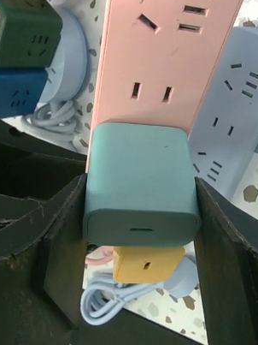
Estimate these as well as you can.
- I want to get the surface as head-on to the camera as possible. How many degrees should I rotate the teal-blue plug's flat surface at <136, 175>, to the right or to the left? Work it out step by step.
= Normal (right, down, forward): (0.09, -0.60, -0.80)
Result: Turn it left by 8 deg
